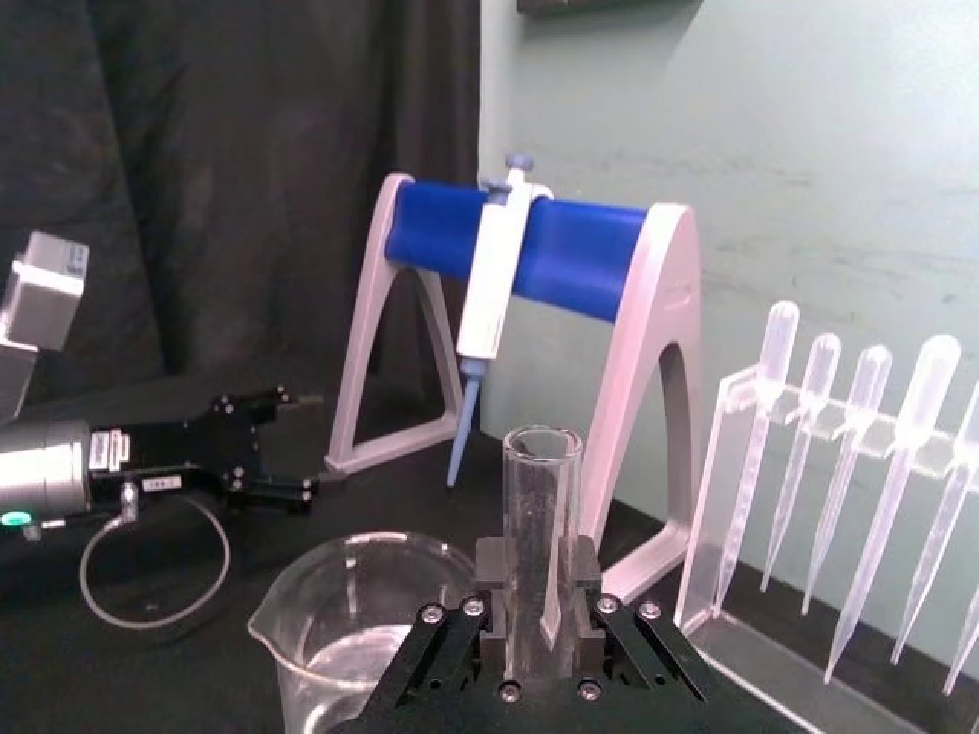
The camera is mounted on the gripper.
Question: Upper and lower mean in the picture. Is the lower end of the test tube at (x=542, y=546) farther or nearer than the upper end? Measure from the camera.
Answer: farther

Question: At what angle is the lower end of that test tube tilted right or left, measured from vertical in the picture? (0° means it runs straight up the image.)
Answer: left by 2°

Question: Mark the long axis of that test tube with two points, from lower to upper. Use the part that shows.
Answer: (x=537, y=679) and (x=547, y=426)

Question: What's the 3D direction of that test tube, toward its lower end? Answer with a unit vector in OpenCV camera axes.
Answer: (-0.02, 0.98, 0.21)

